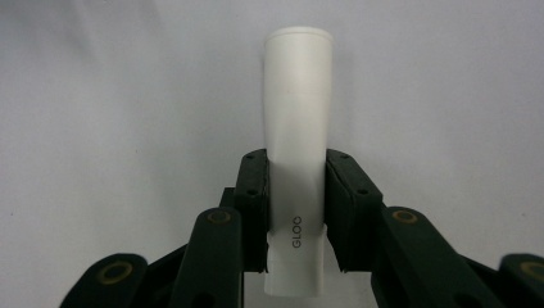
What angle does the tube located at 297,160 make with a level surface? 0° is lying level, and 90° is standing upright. 3°
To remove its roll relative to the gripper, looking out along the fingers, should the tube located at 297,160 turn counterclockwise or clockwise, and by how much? Turn it 1° counterclockwise
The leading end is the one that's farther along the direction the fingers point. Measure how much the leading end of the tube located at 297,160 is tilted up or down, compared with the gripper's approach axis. 74° up
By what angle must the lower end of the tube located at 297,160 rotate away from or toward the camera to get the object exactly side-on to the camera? Turn it 4° toward the camera
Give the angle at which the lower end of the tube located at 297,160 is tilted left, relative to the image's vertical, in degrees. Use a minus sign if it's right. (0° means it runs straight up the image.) 1
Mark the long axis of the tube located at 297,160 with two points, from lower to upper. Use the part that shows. 294,296 and 299,27
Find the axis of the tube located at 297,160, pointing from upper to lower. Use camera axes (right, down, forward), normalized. x=-0.02, y=1.00, z=0.03
